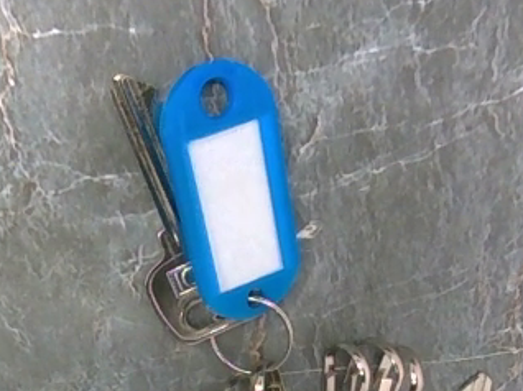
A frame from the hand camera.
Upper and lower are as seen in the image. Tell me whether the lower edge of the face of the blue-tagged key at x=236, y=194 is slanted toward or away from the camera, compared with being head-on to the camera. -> away
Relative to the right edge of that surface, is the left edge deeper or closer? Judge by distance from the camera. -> closer
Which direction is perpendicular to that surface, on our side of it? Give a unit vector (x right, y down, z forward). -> x=0.41, y=0.23, z=-0.88
